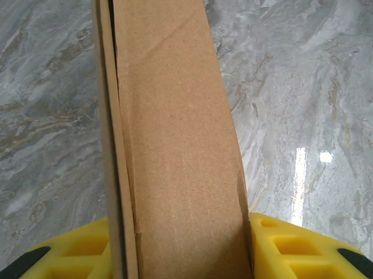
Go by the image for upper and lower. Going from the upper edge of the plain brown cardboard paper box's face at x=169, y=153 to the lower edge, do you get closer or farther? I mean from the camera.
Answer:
Closer
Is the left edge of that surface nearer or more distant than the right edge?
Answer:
Nearer
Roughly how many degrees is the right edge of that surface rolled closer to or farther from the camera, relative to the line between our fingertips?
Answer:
Farther by 17 degrees
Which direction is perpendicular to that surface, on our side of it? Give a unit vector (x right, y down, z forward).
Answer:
(0.27, -0.27, -0.92)
